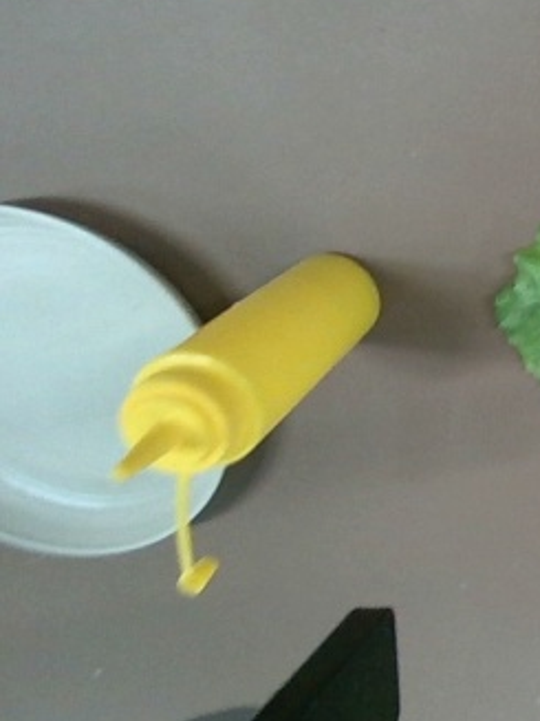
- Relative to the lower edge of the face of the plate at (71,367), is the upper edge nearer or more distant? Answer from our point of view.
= Nearer.
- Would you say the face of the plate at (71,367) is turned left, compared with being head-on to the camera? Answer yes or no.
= Yes.
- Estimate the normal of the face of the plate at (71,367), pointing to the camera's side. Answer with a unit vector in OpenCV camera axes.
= (-0.44, 0.39, -0.81)
